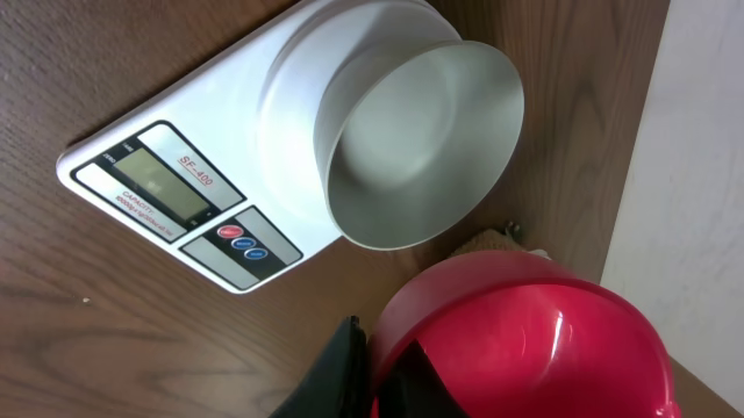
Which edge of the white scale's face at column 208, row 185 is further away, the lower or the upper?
The lower edge.

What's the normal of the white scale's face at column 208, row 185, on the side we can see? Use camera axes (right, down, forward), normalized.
[0.38, 0.65, -0.66]

